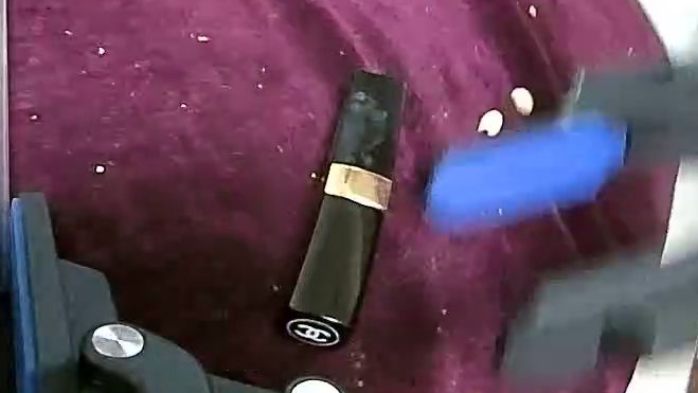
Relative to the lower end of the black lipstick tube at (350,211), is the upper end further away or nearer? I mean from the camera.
Further away.
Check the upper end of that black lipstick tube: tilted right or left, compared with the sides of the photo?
Right.
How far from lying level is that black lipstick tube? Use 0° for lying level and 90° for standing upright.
1 deg.
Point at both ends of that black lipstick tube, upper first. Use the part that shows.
(377,72) and (312,347)
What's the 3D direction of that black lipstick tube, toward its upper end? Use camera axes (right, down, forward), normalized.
(0.18, -0.80, 0.57)
